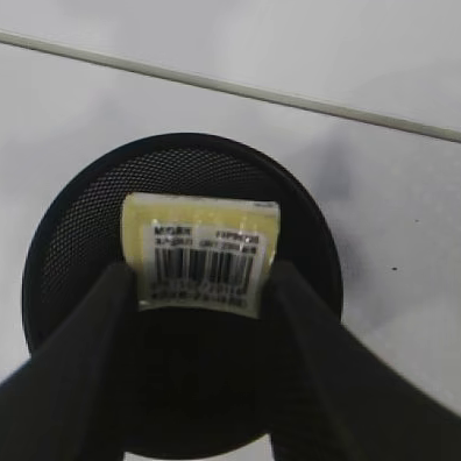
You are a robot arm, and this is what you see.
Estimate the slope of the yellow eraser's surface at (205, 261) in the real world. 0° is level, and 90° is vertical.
30°
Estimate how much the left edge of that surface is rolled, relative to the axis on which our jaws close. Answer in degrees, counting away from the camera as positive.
6
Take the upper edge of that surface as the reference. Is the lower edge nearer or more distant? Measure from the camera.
more distant
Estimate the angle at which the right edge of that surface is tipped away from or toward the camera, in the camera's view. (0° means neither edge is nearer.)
4° toward
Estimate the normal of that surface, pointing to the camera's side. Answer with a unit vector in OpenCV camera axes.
x=-0.02, y=0.34, z=-0.94
